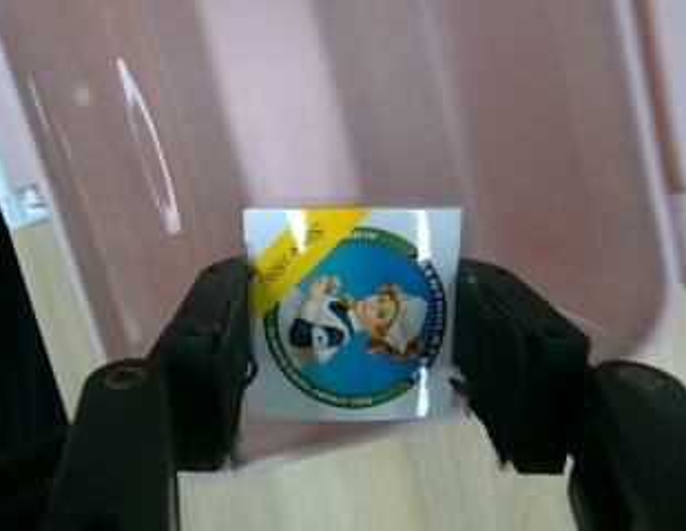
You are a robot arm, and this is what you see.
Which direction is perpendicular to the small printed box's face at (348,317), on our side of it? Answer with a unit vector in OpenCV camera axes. (0.00, 0.15, -0.99)
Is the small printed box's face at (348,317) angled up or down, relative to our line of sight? Down
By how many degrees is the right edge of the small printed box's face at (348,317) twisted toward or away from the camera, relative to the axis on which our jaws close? 4° toward
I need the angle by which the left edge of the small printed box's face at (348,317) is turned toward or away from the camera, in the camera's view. 1° toward
